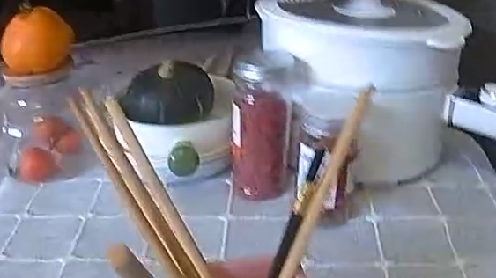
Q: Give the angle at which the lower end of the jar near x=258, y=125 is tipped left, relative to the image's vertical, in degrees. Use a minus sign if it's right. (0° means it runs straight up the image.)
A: -2
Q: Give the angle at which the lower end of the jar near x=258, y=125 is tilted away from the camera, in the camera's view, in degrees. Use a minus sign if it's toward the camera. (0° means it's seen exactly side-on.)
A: 25
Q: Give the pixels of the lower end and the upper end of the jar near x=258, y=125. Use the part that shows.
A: x=261, y=199 and x=256, y=52
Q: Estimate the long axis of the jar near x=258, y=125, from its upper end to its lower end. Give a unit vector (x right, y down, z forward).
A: (0.05, 0.90, 0.43)
